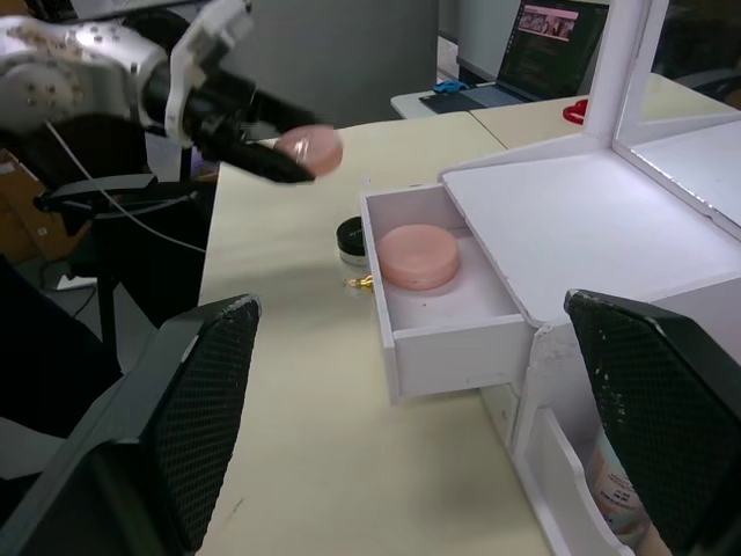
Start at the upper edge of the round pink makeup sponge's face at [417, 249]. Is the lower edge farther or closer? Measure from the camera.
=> Closer.
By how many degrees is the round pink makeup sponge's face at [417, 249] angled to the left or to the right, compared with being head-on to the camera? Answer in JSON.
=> {"direction": "none", "degrees": 0}
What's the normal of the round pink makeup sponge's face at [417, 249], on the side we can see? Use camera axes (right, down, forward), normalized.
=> (-0.07, -0.71, -0.70)
